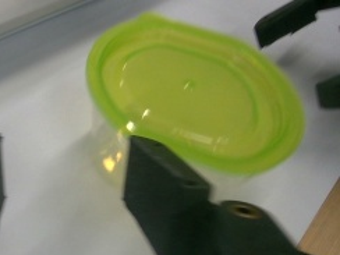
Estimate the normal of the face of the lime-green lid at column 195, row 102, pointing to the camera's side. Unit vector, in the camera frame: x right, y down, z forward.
x=0.34, y=-0.59, z=-0.74
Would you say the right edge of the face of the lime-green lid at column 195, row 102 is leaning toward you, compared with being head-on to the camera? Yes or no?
No.
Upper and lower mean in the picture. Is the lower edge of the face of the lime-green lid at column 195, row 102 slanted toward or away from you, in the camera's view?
Toward me.
